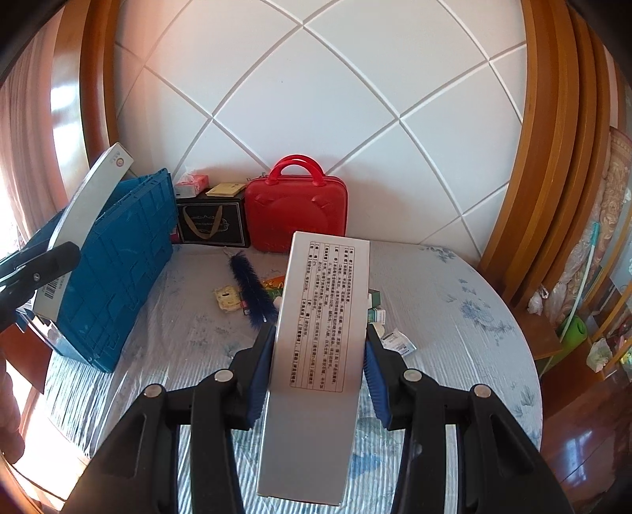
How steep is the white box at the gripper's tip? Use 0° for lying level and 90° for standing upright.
31°.
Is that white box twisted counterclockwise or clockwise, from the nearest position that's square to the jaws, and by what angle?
8° CW.
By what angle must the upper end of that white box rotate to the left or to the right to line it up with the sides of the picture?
Turn it 7° left.
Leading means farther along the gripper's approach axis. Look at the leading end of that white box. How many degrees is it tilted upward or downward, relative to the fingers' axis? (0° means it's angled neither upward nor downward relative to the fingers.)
55° up.
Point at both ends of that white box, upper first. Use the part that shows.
(330, 235) and (298, 502)
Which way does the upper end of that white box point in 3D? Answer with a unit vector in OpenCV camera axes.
x=0.11, y=-0.92, z=0.38
